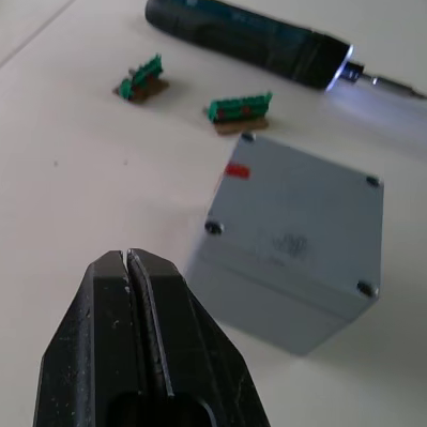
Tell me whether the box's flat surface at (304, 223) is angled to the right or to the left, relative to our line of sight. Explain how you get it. Normal (right, down, forward): x=0.29, y=-0.67, z=-0.69
Result: to the right
